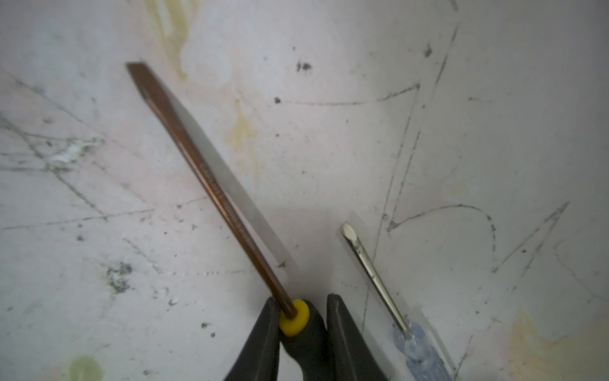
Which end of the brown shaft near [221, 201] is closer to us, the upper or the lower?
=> Upper
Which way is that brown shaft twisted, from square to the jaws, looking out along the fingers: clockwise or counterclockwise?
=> Counterclockwise
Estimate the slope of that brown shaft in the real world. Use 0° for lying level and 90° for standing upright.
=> 2°
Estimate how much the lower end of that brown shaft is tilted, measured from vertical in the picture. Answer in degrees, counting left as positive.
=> -32
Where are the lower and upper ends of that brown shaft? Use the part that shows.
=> [294, 317] and [133, 61]
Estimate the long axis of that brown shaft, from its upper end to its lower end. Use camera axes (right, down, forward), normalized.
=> [0.44, 0.84, 0.32]
